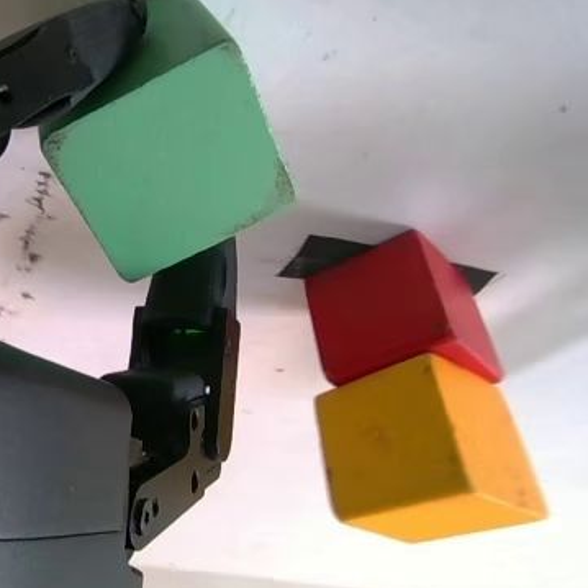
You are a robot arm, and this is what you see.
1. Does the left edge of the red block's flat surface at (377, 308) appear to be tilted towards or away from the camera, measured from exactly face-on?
away
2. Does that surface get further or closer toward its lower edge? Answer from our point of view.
closer
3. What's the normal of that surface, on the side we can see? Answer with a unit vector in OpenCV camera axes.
[-0.54, -0.39, -0.75]
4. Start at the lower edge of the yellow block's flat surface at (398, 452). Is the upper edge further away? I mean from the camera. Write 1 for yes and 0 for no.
1
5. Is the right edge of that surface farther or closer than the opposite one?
closer
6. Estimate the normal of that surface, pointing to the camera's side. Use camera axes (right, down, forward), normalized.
[-0.62, -0.29, -0.73]
